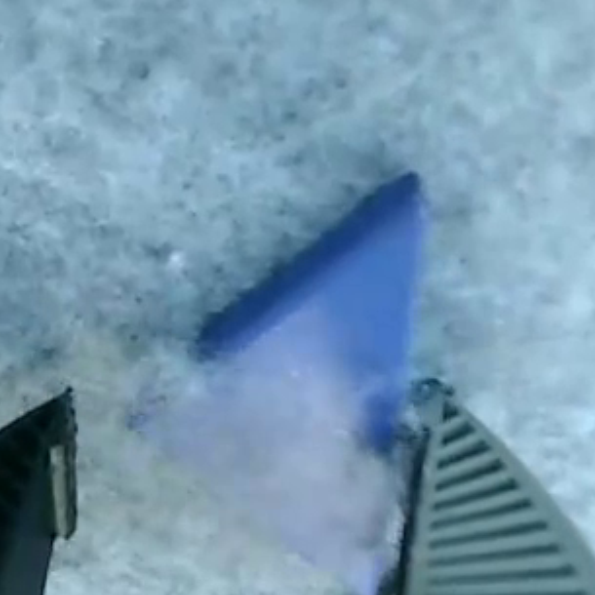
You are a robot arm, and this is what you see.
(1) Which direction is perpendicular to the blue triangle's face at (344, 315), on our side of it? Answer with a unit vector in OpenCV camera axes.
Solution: x=-0.03, y=0.63, z=-0.78
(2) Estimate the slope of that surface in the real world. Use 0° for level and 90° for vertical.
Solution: 2°
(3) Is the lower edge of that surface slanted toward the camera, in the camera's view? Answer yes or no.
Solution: no
